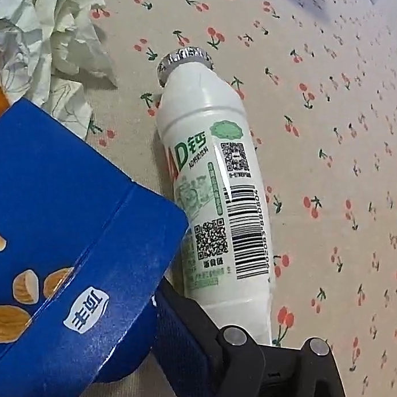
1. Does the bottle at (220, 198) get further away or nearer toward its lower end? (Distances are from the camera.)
nearer
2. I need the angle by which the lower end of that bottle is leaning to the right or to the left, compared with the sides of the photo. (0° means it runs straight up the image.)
12° right
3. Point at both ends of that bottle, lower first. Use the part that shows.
(237, 351) and (174, 51)
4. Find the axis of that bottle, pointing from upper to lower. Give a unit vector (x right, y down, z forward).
x=0.21, y=0.94, z=-0.26
